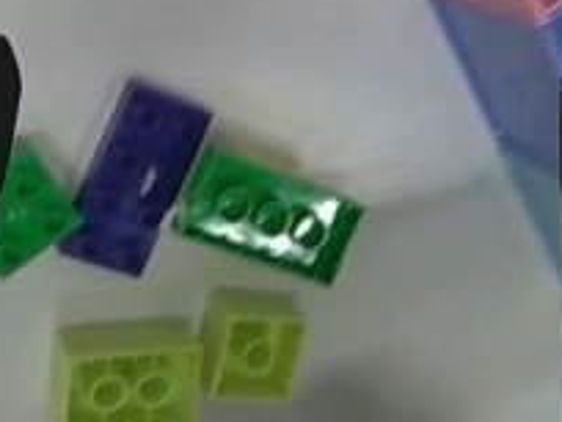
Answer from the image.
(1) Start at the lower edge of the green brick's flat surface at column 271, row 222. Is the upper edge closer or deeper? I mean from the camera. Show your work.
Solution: Normal (right, down, forward): [0.35, 0.34, -0.87]
Result: closer
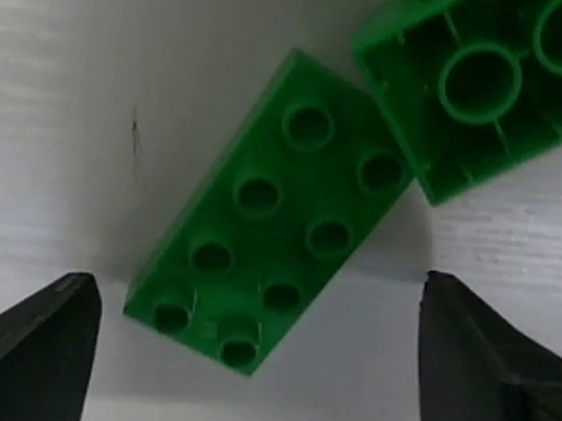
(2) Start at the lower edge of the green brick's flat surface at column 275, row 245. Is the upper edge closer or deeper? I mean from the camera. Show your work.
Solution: Normal (right, down, forward): [0.02, 0.44, -0.90]
Result: closer
